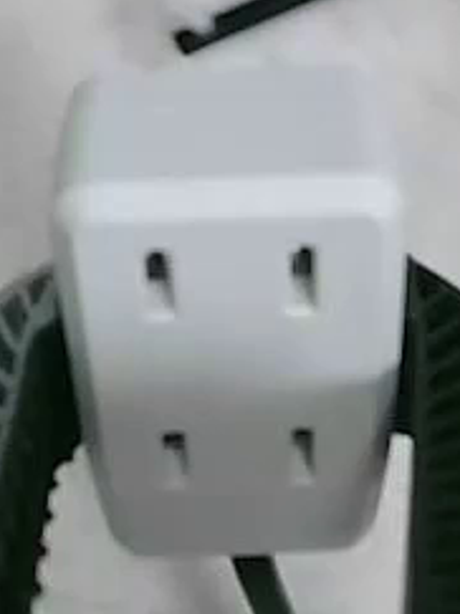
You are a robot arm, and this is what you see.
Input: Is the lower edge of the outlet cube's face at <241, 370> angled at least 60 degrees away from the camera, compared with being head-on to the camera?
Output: No
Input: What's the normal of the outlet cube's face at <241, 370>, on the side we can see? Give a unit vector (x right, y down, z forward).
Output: [0.01, 0.66, -0.75]
